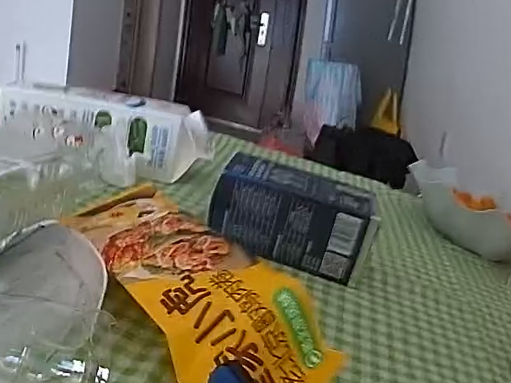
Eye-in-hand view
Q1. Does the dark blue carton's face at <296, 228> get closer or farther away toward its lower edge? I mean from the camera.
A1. Farther away

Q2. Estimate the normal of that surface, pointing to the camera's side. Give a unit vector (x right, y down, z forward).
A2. (-0.15, 0.27, -0.95)

